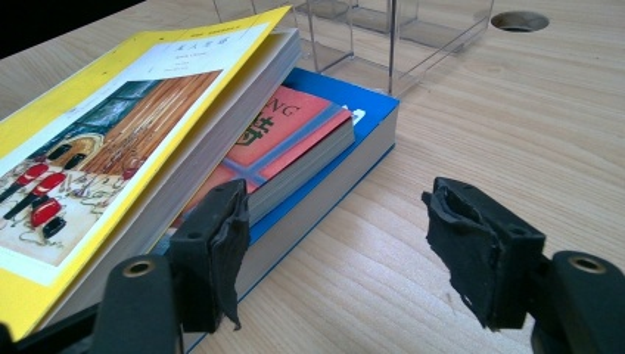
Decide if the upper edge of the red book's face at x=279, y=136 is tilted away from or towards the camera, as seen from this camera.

Away from the camera.

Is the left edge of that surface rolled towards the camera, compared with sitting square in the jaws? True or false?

False.

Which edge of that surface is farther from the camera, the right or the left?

The left edge.

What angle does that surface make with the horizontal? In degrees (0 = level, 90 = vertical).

5 deg.

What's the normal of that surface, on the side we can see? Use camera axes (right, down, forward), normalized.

(-0.22, -0.67, -0.71)

